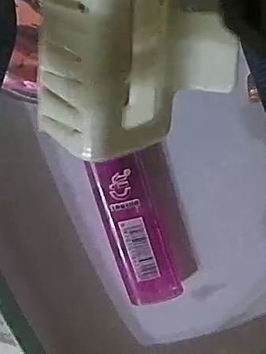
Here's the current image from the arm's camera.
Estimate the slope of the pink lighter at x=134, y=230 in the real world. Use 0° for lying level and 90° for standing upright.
0°
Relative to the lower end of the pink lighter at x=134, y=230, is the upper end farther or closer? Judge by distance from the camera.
Closer
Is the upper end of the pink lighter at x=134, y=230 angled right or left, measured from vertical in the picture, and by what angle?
Left by 20°
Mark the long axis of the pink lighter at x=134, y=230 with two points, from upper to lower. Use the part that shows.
x=108, y=156 and x=161, y=302
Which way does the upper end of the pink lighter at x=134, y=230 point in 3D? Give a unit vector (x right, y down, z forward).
(-0.29, -0.92, -0.25)
